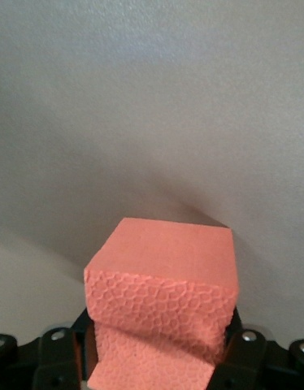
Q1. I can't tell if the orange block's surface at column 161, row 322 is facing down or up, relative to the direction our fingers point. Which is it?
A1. down

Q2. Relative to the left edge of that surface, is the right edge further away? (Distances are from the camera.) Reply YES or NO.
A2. NO

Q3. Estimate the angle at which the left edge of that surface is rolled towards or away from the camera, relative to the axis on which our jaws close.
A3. away by 5 degrees

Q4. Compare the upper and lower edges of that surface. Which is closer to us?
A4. upper

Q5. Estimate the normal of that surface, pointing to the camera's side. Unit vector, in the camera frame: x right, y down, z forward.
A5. x=-0.17, y=0.33, z=-0.93

